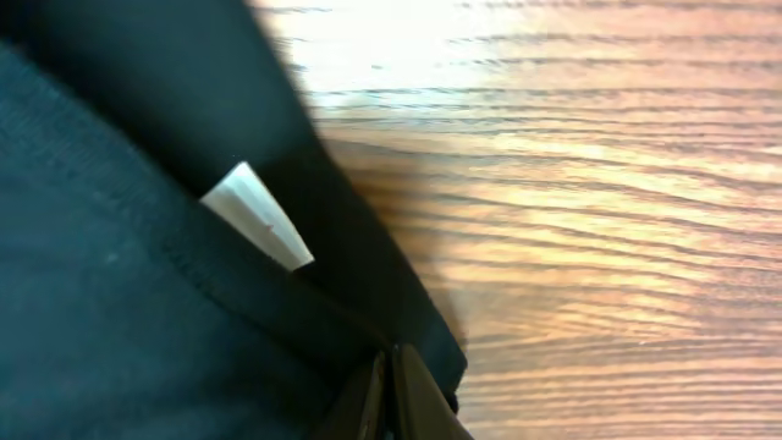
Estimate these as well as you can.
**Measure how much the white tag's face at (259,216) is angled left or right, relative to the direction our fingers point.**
0 degrees

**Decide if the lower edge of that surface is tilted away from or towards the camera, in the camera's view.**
away

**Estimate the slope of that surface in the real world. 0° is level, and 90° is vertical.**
2 degrees

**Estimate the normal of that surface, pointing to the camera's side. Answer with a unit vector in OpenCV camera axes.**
[0.01, 0.21, -0.98]

